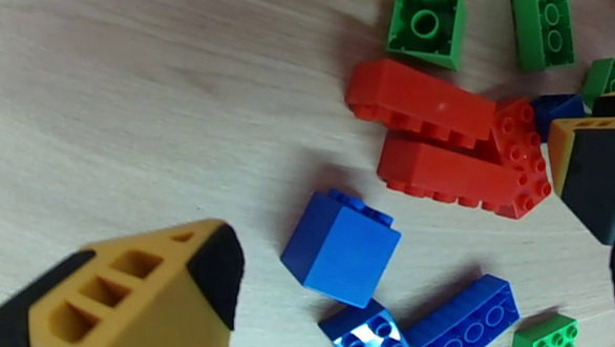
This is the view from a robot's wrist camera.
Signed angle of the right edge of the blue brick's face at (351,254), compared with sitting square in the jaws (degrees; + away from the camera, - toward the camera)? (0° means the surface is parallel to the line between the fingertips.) 33
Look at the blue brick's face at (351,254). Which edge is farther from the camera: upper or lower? Lower
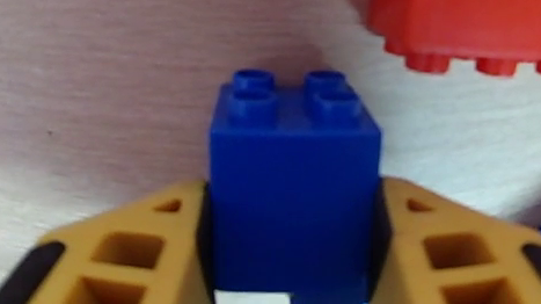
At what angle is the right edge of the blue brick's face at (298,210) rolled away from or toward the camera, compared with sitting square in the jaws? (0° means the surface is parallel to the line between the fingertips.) Away by 2 degrees
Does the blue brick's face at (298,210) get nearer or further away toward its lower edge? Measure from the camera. Further away
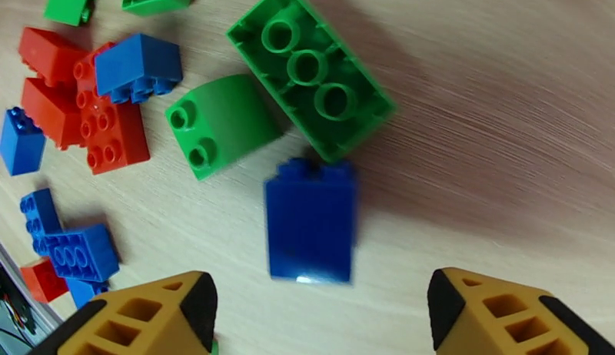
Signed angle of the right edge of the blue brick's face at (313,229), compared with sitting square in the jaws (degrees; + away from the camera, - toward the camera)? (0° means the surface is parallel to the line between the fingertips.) -9
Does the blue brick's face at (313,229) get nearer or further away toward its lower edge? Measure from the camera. Further away
